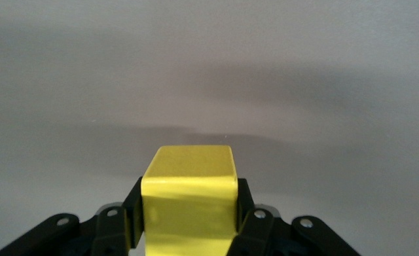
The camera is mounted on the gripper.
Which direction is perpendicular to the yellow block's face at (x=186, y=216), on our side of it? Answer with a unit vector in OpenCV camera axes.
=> (0.02, 0.28, -0.96)
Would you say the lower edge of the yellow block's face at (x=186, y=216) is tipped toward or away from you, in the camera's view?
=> Away from me.
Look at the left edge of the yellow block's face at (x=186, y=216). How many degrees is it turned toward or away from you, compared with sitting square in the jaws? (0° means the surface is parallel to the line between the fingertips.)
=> Toward me by 1°.
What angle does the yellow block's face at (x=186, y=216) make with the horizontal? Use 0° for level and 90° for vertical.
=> 8°.
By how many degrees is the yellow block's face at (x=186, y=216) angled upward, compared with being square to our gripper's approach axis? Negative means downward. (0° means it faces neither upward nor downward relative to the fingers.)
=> -3
